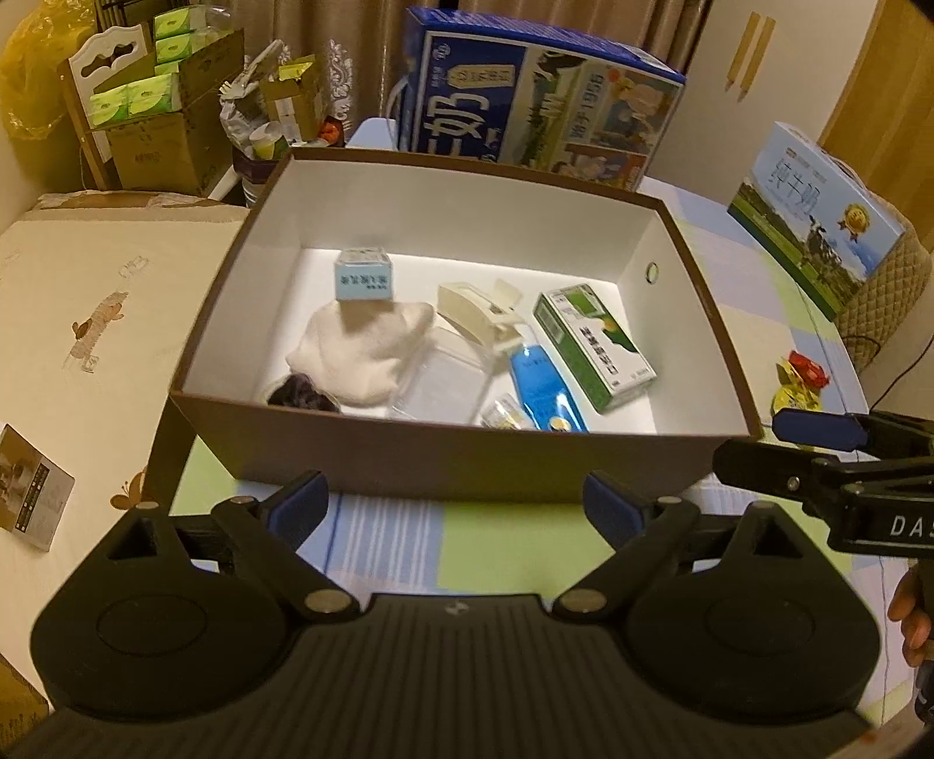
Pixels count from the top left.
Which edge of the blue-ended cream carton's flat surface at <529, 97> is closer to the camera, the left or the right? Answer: Left
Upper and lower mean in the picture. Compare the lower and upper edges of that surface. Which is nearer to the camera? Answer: Upper
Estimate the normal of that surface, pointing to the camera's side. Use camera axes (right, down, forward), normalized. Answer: x=0.22, y=0.84, z=-0.49
